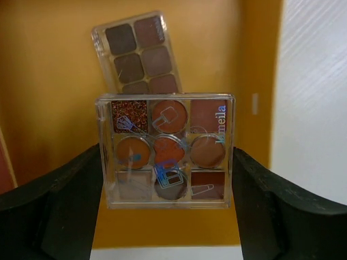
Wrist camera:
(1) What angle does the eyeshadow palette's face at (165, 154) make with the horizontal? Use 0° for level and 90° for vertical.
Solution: 3 degrees.
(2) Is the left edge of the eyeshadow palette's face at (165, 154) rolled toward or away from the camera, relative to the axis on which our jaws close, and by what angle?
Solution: 1 degree away.
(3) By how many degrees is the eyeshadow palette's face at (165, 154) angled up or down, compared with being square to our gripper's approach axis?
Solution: 35 degrees up.
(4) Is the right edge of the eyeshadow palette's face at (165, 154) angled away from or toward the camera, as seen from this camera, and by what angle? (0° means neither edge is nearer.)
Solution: 4 degrees toward.
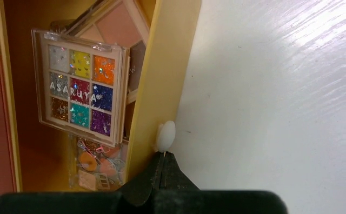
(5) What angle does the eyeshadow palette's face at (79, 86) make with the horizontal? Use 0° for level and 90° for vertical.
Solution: 3 degrees.
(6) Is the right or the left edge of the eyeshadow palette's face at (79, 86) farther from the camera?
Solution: Left.
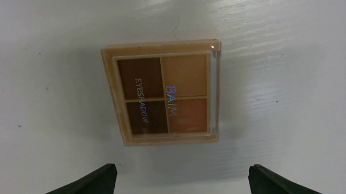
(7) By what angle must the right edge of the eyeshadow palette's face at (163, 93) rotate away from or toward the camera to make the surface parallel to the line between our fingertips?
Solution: 0 degrees.
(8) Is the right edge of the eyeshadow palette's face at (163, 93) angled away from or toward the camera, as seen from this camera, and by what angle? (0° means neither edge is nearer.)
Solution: 4 degrees toward.
